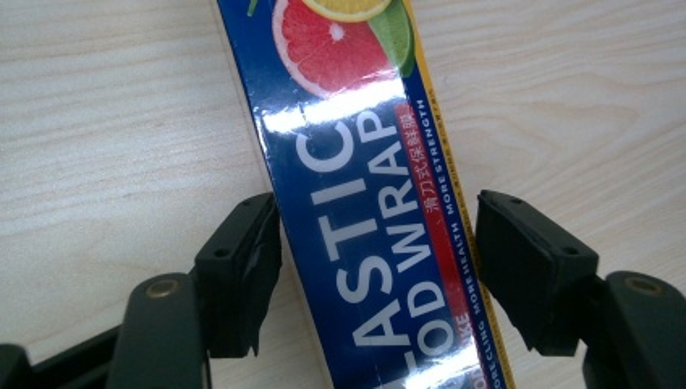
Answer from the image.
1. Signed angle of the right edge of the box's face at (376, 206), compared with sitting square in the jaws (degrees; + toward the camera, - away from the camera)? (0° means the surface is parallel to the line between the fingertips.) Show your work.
Normal (right, down, forward): (0.18, -0.04, -0.98)
Line between the fingertips: (1.00, 0.00, 0.00)
Result: -10
